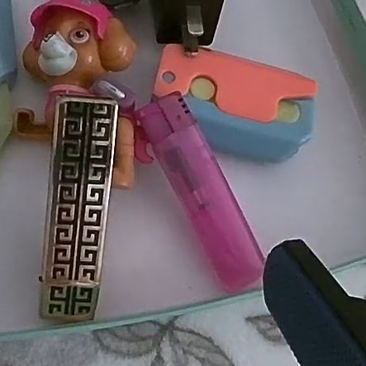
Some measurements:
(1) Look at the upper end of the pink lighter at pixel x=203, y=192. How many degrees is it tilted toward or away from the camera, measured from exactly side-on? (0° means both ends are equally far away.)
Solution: 11° toward.
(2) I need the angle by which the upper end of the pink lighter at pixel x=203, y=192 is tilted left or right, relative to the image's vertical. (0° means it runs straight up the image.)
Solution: 28° left.
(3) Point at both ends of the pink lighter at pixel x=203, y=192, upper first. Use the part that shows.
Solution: x=152, y=99 and x=250, y=286
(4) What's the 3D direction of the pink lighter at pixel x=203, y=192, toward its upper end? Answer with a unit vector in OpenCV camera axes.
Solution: x=-0.47, y=-0.87, z=-0.14
